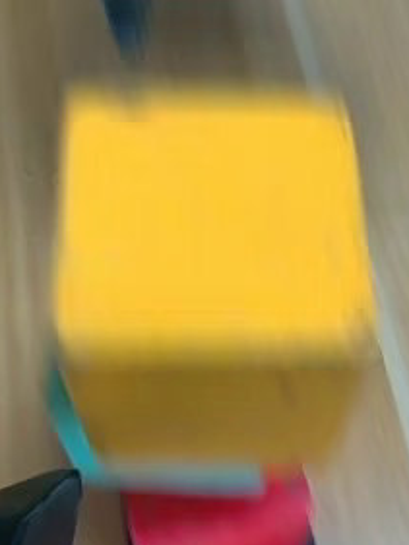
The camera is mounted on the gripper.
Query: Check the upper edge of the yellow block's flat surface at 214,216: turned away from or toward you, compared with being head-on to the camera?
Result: away from me
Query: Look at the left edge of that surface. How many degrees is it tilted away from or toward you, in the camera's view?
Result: away from me by 2 degrees
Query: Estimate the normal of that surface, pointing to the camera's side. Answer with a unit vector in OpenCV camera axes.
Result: (-0.04, -0.57, -0.82)
